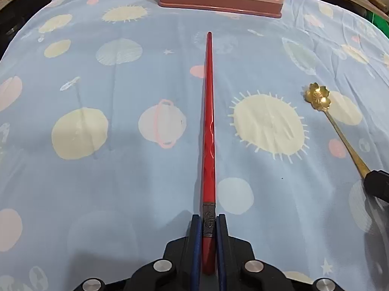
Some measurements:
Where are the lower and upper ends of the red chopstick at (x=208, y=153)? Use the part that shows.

(x=208, y=274) and (x=209, y=32)

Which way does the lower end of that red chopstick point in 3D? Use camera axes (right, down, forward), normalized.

x=-0.04, y=0.81, z=-0.58

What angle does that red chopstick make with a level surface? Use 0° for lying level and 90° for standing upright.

2°.

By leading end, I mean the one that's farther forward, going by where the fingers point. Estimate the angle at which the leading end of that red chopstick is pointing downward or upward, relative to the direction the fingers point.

43° up.

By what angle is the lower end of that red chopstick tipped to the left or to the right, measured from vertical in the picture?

0°.

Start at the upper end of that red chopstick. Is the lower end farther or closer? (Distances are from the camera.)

Closer.

